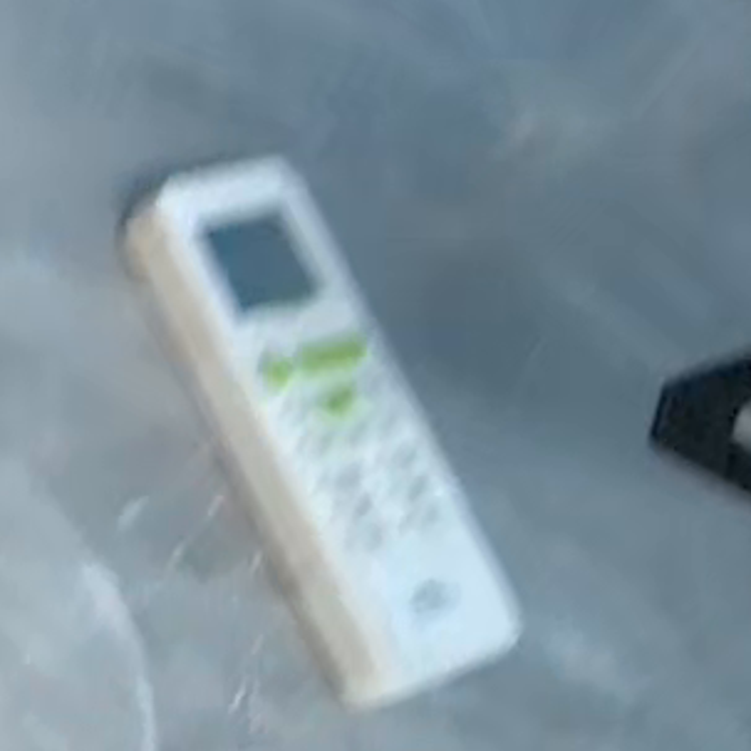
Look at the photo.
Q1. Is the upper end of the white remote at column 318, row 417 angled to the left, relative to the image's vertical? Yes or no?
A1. Yes.

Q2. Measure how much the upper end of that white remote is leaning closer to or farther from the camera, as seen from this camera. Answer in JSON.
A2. {"direction": "farther", "degrees": 11}

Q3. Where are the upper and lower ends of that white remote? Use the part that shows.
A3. column 200, row 162 and column 440, row 682

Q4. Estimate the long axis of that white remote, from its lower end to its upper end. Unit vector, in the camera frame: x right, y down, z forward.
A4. (-0.42, -0.89, 0.19)

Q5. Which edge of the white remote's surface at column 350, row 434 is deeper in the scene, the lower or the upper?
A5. The upper edge.

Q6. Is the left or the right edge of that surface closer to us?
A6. The left edge.

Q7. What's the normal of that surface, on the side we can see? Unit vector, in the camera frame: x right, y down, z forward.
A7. (0.69, -0.44, -0.57)

